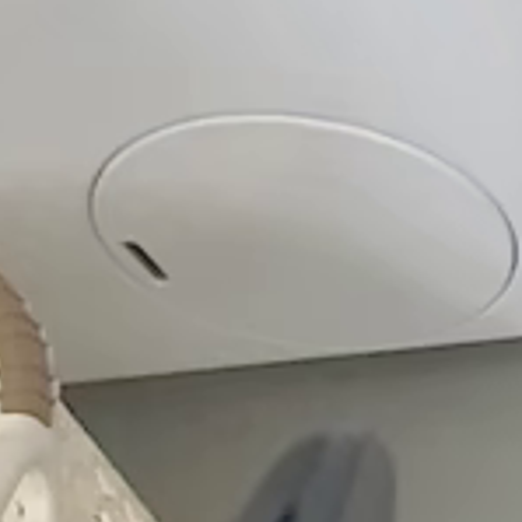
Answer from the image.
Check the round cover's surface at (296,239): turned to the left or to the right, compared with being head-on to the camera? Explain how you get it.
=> Normal (right, down, forward): (-0.14, 0.84, -0.52)
Result: To the left.
